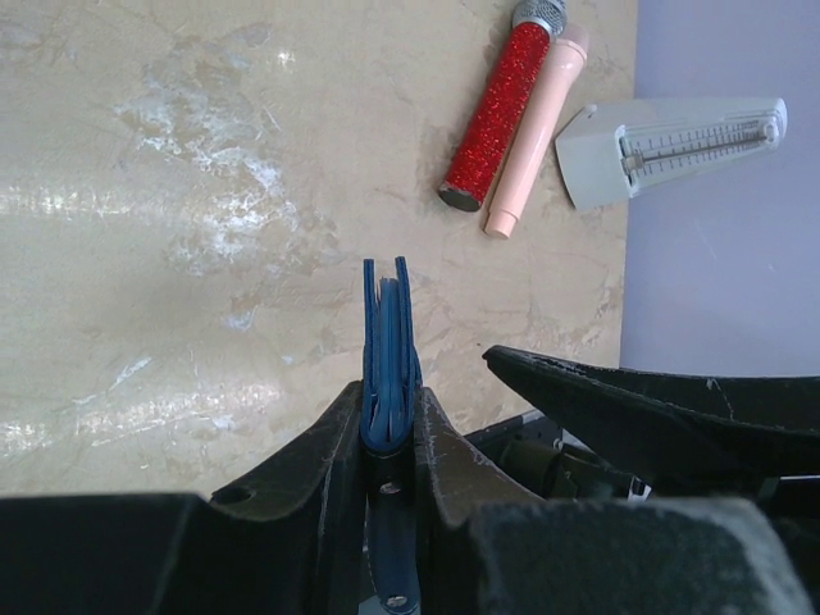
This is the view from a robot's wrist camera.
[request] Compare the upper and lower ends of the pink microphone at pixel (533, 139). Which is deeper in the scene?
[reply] the upper end
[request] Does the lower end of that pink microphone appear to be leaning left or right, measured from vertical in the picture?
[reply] left
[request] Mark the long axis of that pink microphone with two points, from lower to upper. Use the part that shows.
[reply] (495, 237) and (576, 25)
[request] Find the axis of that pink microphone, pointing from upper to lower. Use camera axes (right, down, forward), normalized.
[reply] (-0.37, 0.93, -0.08)
